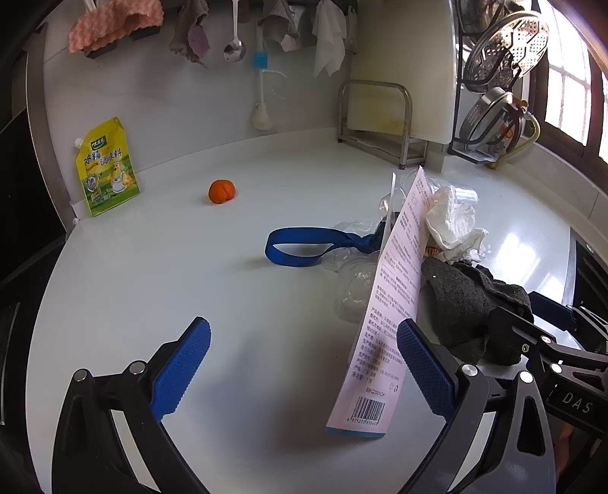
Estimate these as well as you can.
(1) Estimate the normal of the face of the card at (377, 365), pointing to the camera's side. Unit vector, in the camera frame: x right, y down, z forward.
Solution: (0.59, -0.25, -0.77)
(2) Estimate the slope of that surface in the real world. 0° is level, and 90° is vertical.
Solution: 48 degrees.
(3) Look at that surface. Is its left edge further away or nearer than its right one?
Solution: Nearer.
